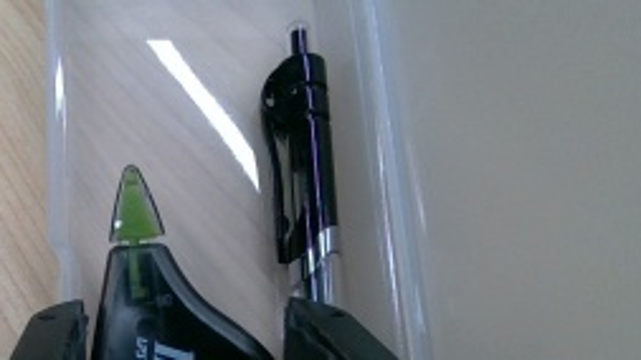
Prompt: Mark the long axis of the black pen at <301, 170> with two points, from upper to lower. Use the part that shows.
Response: <290, 28> and <311, 301>

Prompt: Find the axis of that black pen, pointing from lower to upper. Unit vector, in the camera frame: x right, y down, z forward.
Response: x=-0.10, y=-0.97, z=0.23

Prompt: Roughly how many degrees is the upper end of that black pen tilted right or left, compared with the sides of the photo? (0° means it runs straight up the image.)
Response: left by 4 degrees

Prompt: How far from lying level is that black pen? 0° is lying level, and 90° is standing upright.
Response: 7 degrees

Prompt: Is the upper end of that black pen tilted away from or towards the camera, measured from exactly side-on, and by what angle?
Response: away by 15 degrees

